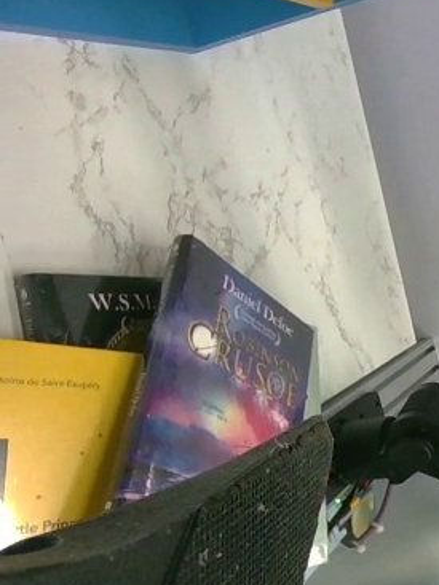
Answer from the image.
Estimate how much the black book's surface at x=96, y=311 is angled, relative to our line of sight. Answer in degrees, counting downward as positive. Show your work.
Normal (right, down, forward): x=0.72, y=-0.20, z=-0.66
Result: -13
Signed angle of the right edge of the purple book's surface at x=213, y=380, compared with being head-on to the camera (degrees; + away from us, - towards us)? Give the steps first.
Normal (right, down, forward): x=0.75, y=-0.20, z=-0.63
Result: 49
